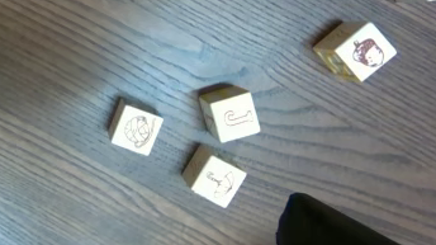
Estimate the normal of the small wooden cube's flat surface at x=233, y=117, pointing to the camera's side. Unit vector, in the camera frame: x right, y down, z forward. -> (0.30, 0.22, -0.93)
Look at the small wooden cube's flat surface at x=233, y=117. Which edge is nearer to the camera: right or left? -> the left edge
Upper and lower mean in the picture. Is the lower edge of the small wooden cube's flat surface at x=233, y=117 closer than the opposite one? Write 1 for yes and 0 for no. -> 0
